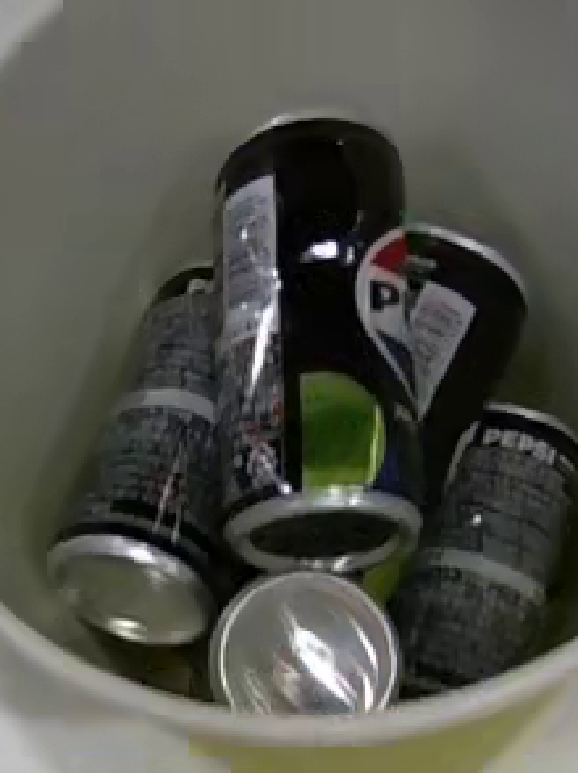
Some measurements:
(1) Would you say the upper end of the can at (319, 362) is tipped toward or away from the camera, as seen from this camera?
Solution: away
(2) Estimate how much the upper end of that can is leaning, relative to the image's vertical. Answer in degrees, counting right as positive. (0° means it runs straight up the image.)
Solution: -1
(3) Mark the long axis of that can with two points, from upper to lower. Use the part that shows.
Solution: (314, 115) and (324, 573)
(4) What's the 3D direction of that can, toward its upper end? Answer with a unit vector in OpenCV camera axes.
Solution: (-0.04, -0.90, 0.42)
